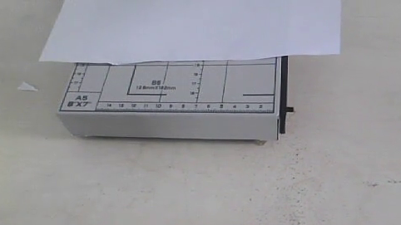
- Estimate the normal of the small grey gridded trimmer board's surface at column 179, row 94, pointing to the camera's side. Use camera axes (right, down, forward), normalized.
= [-0.17, -0.62, -0.76]
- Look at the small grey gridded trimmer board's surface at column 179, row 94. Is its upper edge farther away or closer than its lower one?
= Farther away.
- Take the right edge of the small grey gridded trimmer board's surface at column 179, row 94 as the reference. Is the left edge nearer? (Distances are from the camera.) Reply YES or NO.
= NO
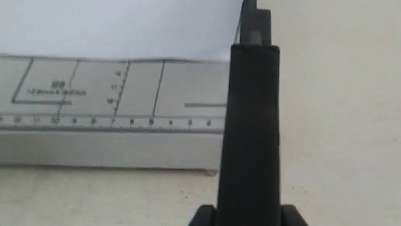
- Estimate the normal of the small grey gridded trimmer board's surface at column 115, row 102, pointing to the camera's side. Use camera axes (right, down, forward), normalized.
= [-0.11, -0.59, -0.80]
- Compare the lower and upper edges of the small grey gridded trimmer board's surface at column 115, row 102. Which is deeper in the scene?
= Upper.
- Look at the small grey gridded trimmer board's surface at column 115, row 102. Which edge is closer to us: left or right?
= Right.
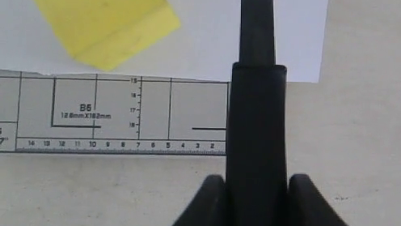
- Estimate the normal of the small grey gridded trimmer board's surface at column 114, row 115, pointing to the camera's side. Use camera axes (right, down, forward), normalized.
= [-0.11, -0.02, -0.99]
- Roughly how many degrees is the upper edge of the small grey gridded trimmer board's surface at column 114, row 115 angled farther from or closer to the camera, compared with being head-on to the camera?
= 1° farther.
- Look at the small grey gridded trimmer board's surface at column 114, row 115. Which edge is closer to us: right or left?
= Right.
